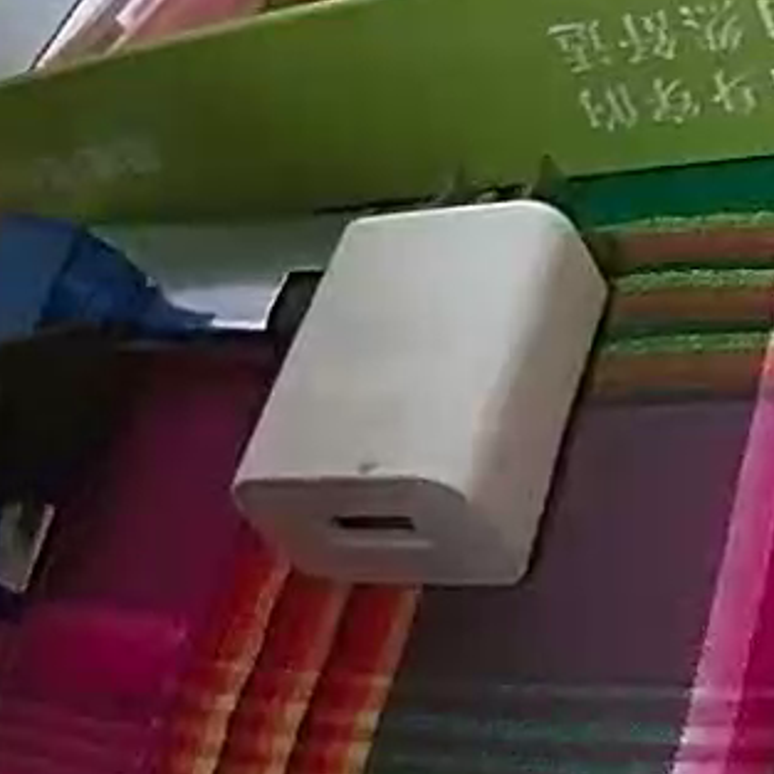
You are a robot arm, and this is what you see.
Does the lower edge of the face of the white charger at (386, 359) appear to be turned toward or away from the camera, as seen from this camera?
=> Toward the camera.
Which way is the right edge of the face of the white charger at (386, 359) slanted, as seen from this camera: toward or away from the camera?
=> Toward the camera.
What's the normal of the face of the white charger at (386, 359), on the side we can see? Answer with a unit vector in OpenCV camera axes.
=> [-0.48, -0.62, -0.62]
